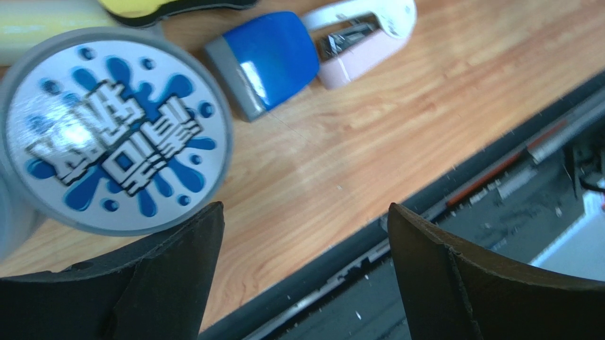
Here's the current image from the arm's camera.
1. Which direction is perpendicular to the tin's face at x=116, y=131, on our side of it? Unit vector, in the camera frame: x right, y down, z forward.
[0.40, 0.20, -0.89]
